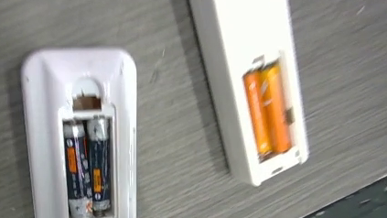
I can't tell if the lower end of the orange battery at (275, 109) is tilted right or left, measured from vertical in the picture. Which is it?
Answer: Right
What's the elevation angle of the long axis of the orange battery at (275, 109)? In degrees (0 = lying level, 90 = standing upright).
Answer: 0 degrees
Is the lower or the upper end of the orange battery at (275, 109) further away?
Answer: Lower
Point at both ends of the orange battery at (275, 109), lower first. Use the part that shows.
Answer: (282, 152) and (268, 63)
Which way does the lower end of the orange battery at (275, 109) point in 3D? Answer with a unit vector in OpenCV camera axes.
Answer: [0.26, 0.94, 0.22]
